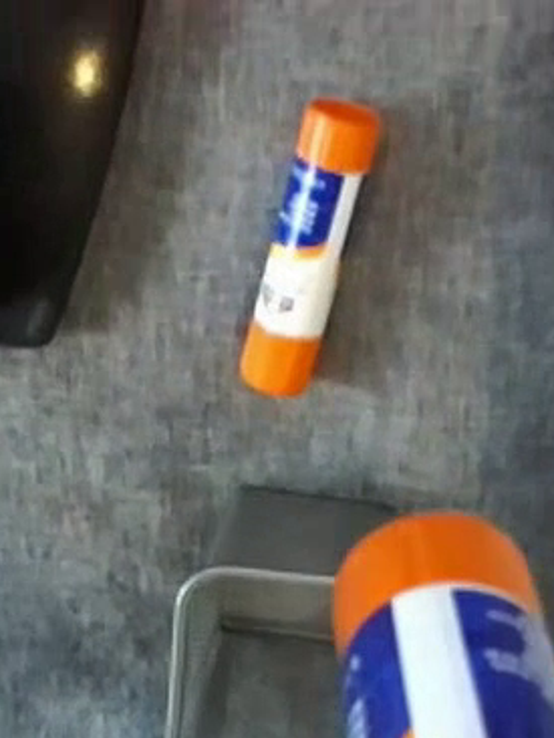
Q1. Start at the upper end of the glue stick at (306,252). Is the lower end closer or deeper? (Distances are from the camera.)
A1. Deeper

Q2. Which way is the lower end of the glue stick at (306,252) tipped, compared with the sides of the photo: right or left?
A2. Left

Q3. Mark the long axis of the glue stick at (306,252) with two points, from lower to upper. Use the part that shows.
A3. (272,395) and (342,100)

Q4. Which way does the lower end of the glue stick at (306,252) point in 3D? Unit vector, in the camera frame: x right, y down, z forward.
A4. x=-0.21, y=0.90, z=0.38

